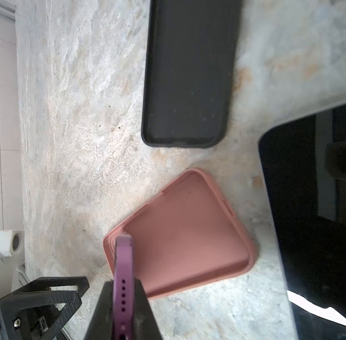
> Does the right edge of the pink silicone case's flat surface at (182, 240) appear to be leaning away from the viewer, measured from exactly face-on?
No
